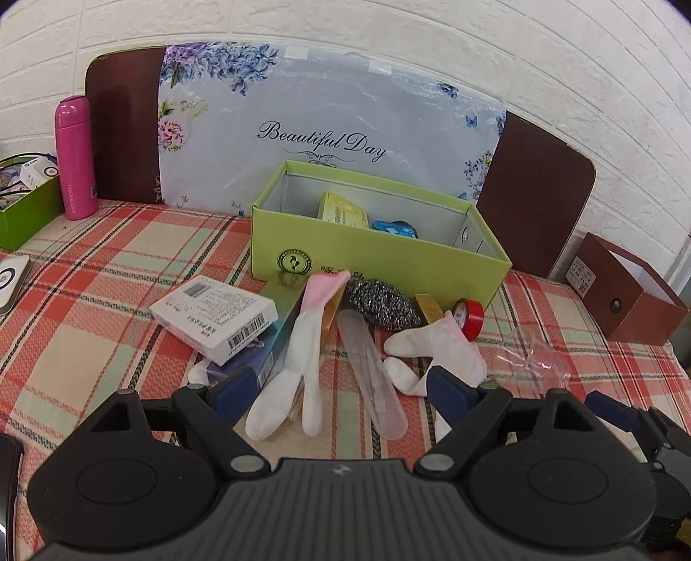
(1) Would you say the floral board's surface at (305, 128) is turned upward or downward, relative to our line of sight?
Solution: downward
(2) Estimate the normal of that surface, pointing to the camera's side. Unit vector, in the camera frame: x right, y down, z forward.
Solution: x=0.00, y=0.59, z=-0.81
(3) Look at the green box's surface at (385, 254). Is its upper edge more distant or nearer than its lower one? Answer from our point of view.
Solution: nearer
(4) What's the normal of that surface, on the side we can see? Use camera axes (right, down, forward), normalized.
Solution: x=-0.04, y=0.63, z=-0.78
